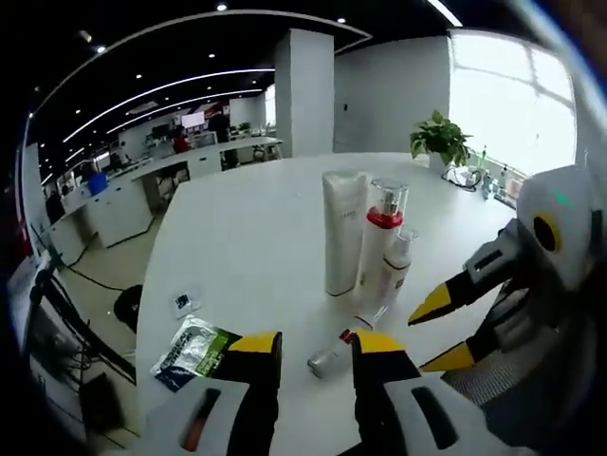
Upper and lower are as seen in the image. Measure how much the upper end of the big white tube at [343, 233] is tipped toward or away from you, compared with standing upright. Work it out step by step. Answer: Ends: upper [349, 171]; lower [336, 296]
Axis, lower to upper (right, down, forward): (-0.01, -0.89, -0.46)
Up: (-0.04, -0.86, -0.51)
Result: Away from me by 4 deg.
